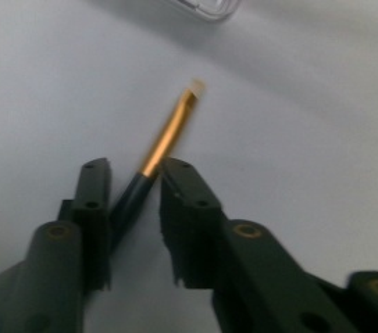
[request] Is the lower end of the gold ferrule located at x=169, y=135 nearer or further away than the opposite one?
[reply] Nearer
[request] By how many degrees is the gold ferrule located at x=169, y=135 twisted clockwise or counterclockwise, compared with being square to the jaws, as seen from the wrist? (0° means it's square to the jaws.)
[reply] 33 degrees clockwise
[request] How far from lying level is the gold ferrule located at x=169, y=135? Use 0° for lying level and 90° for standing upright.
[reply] 2 degrees
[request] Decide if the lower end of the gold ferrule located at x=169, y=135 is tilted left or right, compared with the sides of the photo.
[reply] Left
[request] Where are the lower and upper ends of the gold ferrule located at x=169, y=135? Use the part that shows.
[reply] x=145, y=176 and x=194, y=92
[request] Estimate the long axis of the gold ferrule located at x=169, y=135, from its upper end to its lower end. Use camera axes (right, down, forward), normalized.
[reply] x=-0.47, y=0.85, z=-0.24
